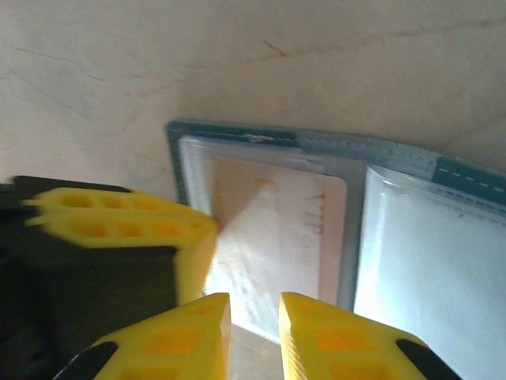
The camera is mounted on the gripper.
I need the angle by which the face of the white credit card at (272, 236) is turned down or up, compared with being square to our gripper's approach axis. 1° down
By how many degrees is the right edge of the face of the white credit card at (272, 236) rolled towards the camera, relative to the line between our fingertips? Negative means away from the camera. 31
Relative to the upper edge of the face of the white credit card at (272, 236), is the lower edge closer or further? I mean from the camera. further
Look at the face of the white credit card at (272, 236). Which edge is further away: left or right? left
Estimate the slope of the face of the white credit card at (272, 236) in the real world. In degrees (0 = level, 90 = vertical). 4°
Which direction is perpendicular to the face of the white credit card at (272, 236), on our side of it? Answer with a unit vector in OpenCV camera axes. x=-0.51, y=0.39, z=-0.77
